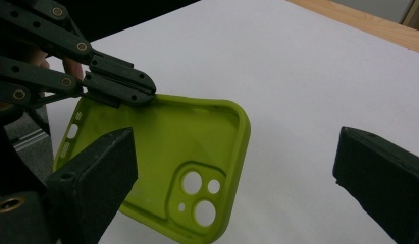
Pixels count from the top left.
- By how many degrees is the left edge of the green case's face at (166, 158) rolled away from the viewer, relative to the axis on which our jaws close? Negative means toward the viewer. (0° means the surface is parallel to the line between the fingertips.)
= 27
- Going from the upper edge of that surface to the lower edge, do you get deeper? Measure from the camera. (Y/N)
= N
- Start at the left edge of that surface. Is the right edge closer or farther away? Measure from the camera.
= closer
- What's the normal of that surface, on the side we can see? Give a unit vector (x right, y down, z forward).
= [-0.47, -0.25, -0.84]
